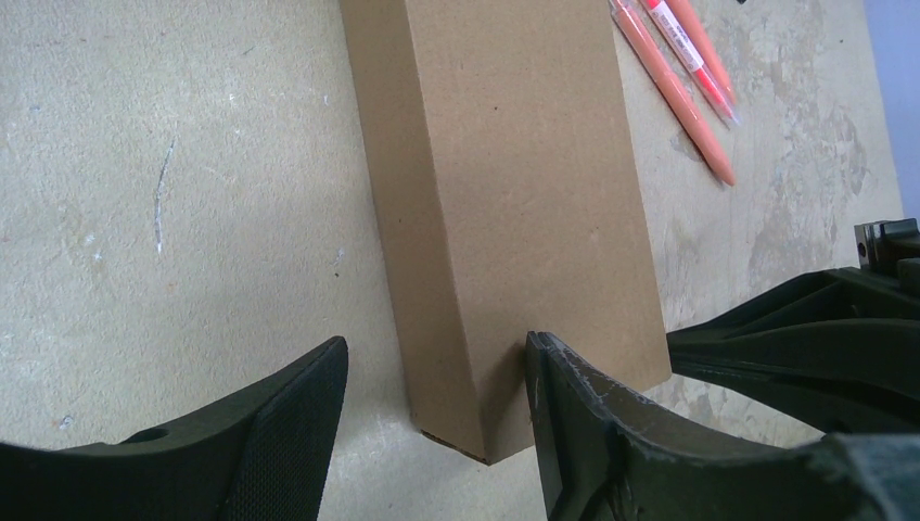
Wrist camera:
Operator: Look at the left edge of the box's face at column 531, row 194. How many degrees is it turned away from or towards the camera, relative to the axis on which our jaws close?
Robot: towards by 29°
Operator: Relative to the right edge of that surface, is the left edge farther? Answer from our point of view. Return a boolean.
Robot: false
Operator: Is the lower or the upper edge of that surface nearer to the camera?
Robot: lower
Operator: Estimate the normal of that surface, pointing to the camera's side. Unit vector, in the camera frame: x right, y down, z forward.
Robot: x=0.48, y=-0.08, z=-0.87
